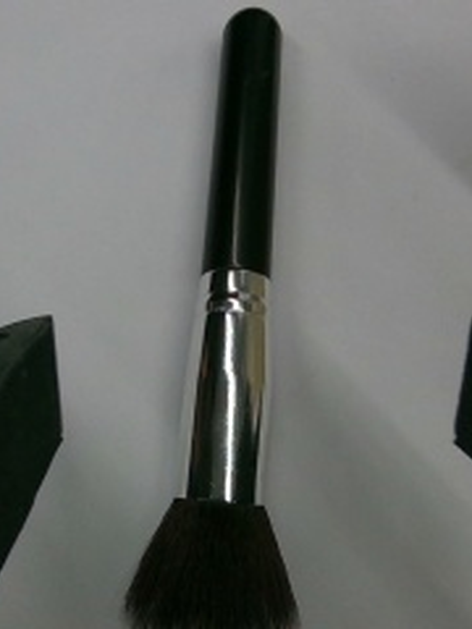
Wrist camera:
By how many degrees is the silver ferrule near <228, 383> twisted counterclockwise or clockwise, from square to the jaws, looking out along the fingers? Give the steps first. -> Ends: upper <235, 270>; lower <220, 501>
Axis, lower to upper (right, down, forward): [0.06, -0.93, 0.35]
Fingers: [-0.05, -0.31, 0.95]
Result: clockwise by 5°
